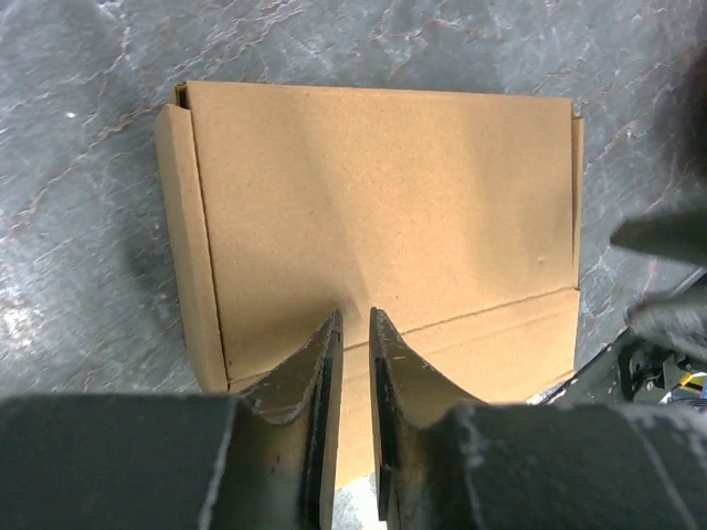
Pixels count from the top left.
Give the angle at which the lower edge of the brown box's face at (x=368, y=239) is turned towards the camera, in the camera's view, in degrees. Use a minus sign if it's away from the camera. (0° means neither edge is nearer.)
-5
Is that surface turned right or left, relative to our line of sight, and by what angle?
31 degrees right
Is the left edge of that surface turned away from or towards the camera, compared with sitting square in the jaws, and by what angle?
29 degrees towards the camera
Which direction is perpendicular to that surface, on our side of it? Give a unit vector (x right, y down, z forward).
(0.48, 0.12, -0.87)
